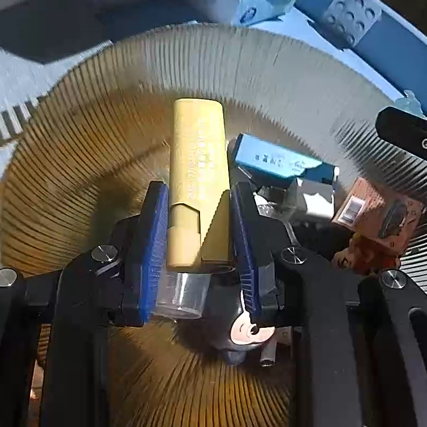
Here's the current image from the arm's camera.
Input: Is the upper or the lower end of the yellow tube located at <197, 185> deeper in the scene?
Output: the upper end
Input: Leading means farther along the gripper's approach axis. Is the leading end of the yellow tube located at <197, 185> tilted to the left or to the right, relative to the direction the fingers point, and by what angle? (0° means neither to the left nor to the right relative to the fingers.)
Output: 0 degrees
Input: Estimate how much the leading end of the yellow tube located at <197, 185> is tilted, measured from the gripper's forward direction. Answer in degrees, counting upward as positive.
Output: 35
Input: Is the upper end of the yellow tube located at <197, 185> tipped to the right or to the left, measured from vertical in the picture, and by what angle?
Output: 0 degrees
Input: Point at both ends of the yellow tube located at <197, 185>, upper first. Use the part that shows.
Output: <197, 98> and <197, 272>
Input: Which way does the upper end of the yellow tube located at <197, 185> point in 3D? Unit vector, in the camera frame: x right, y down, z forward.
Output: [-0.02, -0.93, 0.35]
